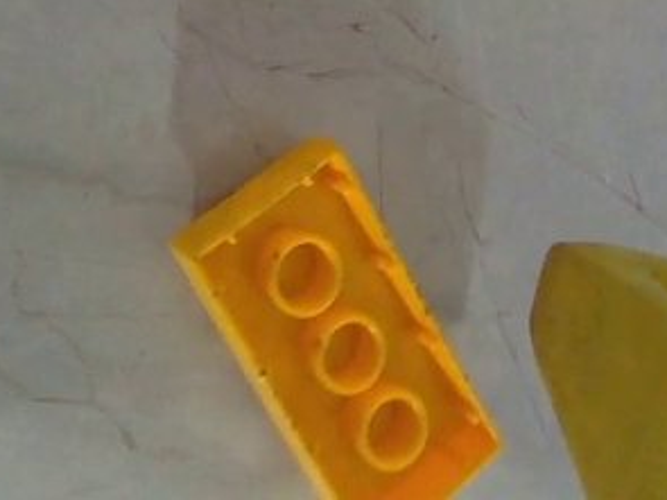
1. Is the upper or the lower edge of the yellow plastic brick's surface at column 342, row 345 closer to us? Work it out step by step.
Normal (right, down, forward): x=0.52, y=0.20, z=-0.83
Result: the upper edge
